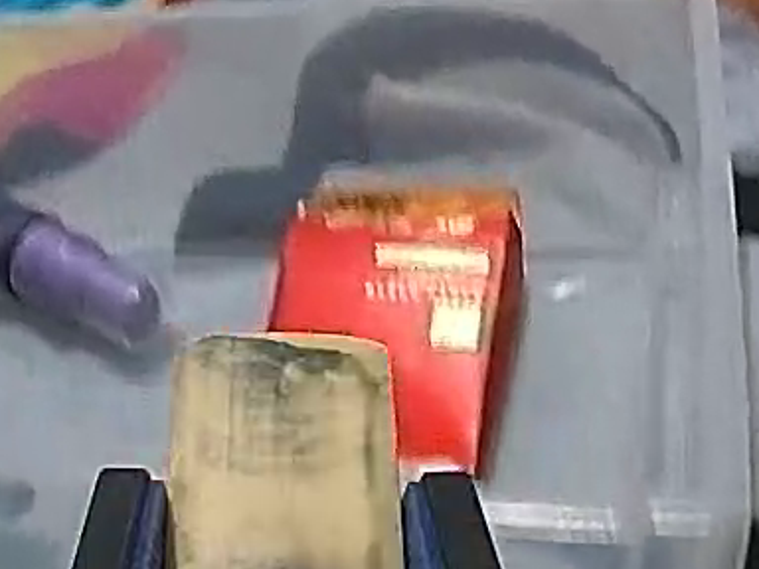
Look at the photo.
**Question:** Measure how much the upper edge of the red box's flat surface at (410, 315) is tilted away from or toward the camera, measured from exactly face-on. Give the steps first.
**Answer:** Normal (right, down, forward): (-0.18, -0.50, -0.85)
Result: Away by 29 degrees.

